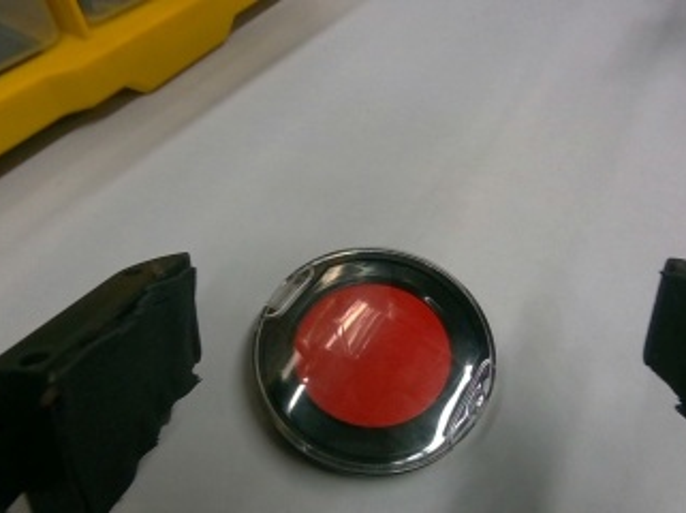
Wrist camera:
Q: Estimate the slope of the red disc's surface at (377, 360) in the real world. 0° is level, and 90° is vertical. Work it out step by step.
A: Normal (right, down, forward): (0.05, -0.58, -0.81)
Up: (0.01, -0.60, -0.80)
Result: 2°
